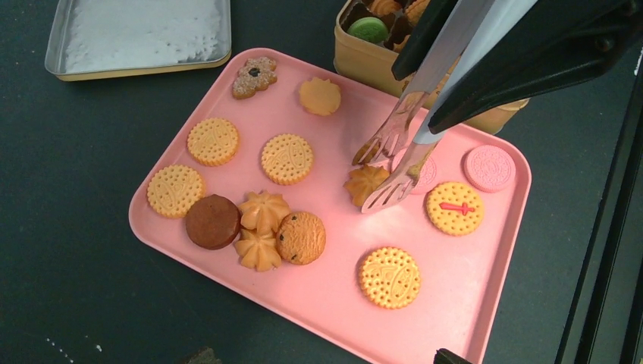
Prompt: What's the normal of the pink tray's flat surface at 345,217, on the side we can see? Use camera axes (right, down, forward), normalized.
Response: x=0.00, y=-0.36, z=-0.93

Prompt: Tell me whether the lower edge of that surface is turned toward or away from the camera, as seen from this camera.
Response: Toward.

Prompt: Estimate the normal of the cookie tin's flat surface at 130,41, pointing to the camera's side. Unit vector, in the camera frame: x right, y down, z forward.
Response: x=-0.01, y=-0.39, z=-0.92

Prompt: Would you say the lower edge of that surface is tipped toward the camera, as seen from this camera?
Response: Yes.

